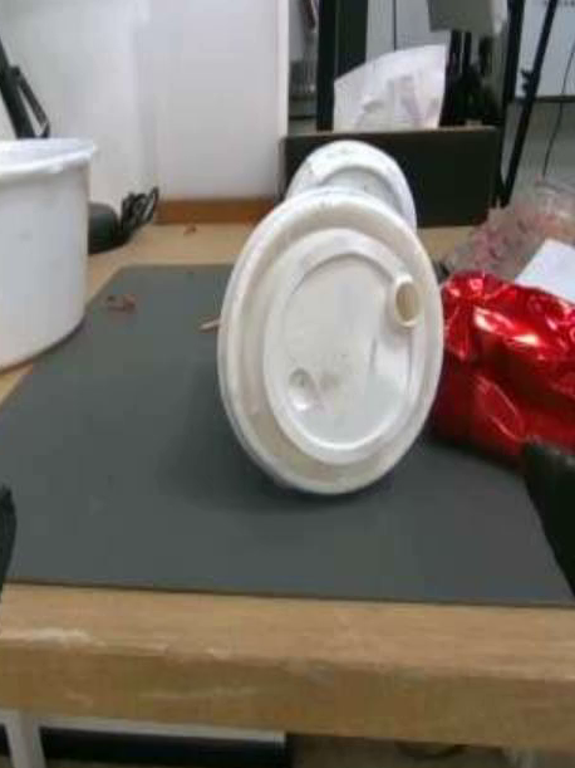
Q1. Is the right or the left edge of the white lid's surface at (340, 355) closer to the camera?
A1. Left.

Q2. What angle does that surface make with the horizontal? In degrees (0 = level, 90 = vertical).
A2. 79 deg.

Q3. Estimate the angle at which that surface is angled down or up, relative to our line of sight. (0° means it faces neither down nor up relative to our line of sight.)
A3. Down by 7 deg.

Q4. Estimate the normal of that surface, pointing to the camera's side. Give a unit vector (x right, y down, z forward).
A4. (0.27, 0.15, -0.95)

